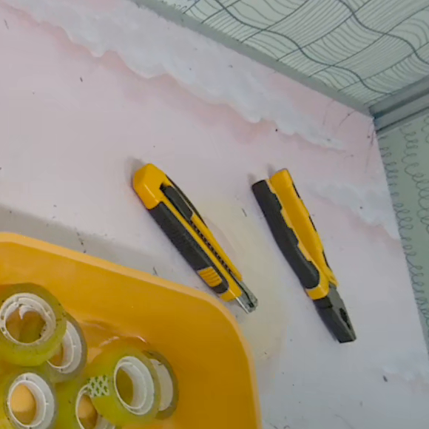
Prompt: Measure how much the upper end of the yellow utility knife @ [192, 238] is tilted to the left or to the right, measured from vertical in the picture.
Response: to the left by 36 deg

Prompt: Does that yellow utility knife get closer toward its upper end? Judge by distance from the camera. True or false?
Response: true

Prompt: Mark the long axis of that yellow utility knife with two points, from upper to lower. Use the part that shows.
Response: [141, 167] and [247, 314]

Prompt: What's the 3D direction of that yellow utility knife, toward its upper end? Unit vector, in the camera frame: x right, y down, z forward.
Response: (-0.54, -0.78, -0.32)

